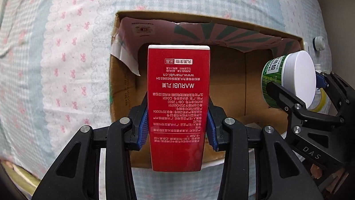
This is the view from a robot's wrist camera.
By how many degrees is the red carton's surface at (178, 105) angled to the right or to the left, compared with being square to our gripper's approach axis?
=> to the right by 1 deg
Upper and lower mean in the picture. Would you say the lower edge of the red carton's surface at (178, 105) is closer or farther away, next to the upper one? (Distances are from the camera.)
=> farther away
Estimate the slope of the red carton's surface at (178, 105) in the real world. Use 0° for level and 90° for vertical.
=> 7 deg
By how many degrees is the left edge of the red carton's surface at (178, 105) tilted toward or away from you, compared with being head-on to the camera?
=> toward me by 3 deg
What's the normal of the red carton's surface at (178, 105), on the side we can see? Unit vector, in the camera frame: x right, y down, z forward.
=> [0.04, 0.24, -0.97]
